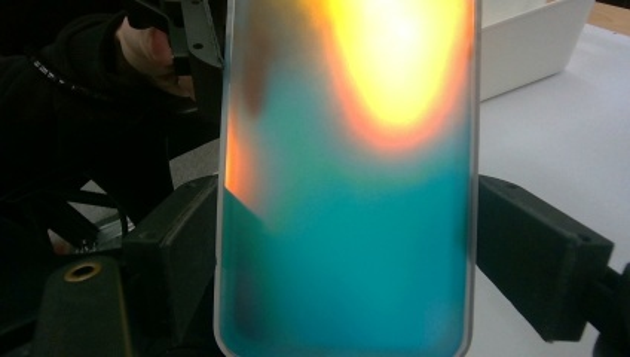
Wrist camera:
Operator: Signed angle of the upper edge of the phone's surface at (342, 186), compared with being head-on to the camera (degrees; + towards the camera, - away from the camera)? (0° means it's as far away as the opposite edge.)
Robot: -1
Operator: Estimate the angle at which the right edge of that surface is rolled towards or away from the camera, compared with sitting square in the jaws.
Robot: 0°
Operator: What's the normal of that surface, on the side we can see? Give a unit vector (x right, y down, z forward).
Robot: x=0.00, y=-0.05, z=-1.00
